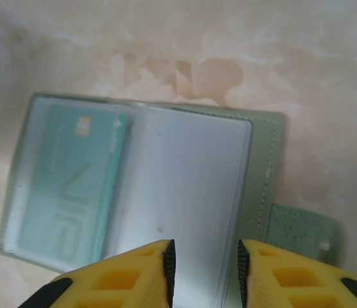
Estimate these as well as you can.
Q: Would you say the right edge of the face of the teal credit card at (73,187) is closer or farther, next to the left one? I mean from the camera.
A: Closer
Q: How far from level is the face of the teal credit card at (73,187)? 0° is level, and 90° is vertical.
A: 2°
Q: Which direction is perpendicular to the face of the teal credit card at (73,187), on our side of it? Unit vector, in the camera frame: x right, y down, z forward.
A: [-0.37, -0.11, -0.92]
